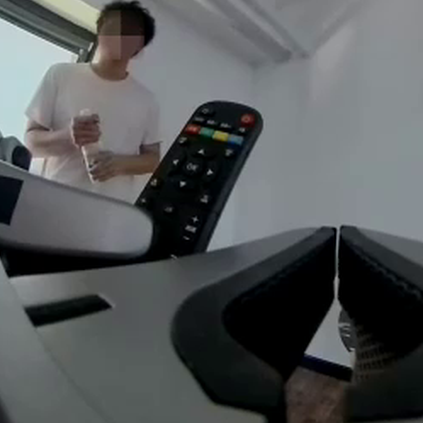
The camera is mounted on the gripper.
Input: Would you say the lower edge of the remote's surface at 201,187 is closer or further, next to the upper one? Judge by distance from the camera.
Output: Closer.
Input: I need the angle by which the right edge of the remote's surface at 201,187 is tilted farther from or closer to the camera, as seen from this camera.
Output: 16° closer.
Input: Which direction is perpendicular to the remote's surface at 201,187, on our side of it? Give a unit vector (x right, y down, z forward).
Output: (-0.23, -0.38, -0.90)
